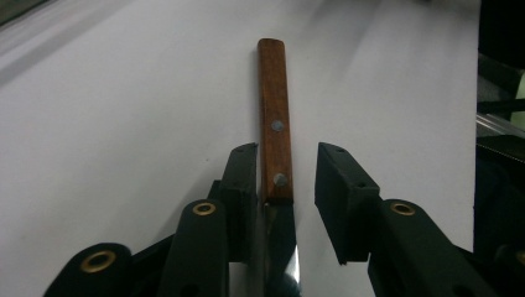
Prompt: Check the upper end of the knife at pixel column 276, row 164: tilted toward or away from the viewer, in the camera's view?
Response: away

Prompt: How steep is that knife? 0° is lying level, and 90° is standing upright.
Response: 0°

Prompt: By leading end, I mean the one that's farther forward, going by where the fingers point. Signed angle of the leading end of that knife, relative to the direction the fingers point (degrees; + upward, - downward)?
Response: 44

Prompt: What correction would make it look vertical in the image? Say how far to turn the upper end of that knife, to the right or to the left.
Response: turn it 2° right

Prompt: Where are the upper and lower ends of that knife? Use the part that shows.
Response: column 271, row 38 and column 282, row 296

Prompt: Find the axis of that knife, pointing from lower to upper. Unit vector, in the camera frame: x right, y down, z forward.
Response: [-0.01, -0.88, 0.48]

